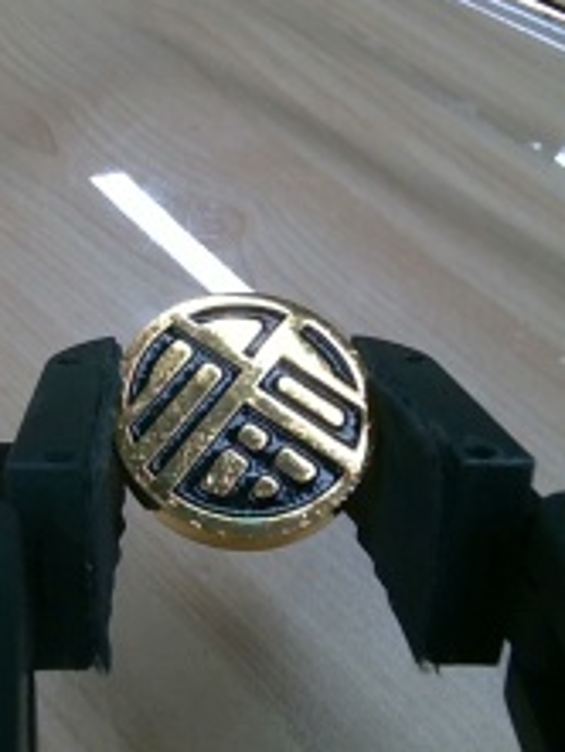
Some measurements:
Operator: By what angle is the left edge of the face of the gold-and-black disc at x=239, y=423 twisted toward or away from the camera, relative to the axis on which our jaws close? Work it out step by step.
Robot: Normal (right, down, forward): x=0.07, y=-0.44, z=-0.90
Line between the fingertips: x=0.99, y=0.00, z=0.16
Result: Away by 4°.
